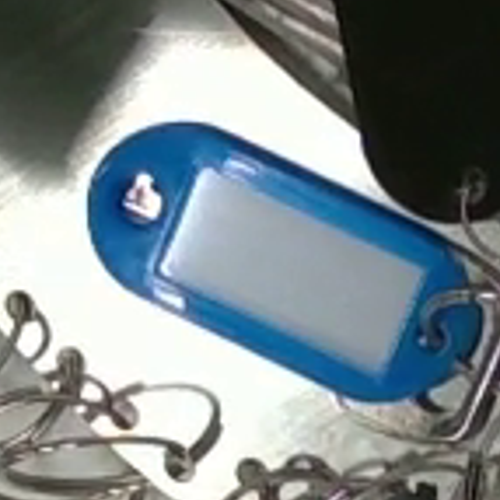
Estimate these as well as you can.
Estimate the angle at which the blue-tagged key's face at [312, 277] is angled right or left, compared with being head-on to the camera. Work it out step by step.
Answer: Normal (right, down, forward): x=-0.34, y=0.12, z=-0.93
Result: left by 17 deg
